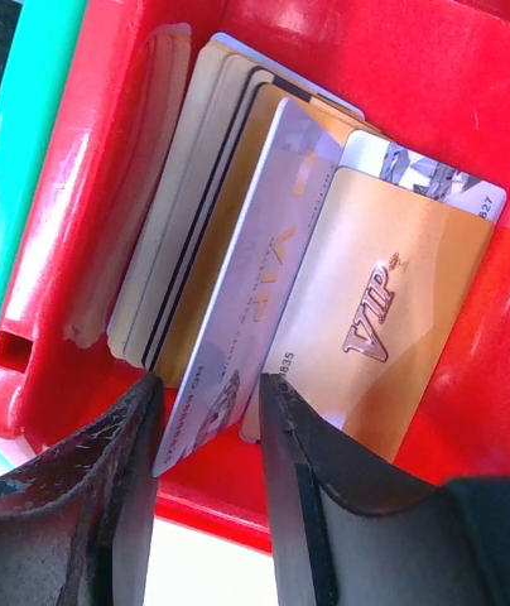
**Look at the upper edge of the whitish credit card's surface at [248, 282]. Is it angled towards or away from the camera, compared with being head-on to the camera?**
towards

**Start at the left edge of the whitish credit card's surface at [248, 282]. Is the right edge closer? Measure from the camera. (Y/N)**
N

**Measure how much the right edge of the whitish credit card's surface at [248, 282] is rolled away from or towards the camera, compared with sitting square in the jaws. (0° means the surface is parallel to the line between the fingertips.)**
away by 56°

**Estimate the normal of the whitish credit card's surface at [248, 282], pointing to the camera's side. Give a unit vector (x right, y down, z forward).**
x=0.85, y=0.36, z=-0.37

